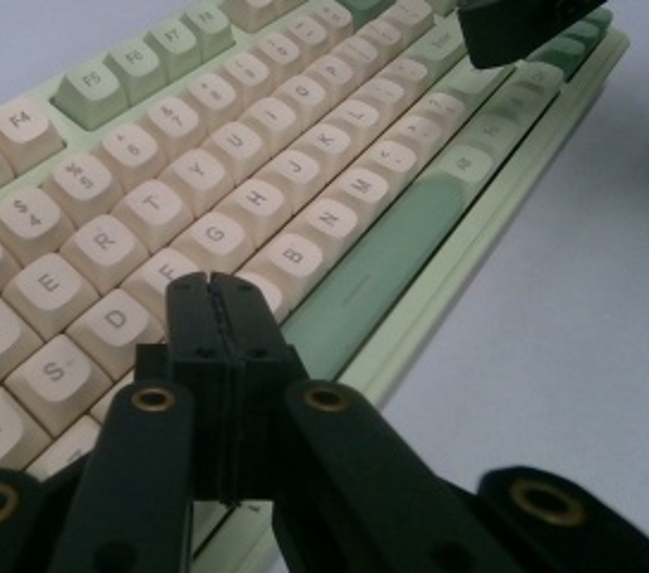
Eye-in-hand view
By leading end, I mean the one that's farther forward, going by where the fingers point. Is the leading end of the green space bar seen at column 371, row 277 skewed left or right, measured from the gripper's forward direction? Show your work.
Ends: upper column 452, row 178; lower column 298, row 365
Axis, lower to upper (right, down, forward): (0.49, -0.58, 0.64)
Fingers: (-0.30, -0.30, 0.91)
Result: Right

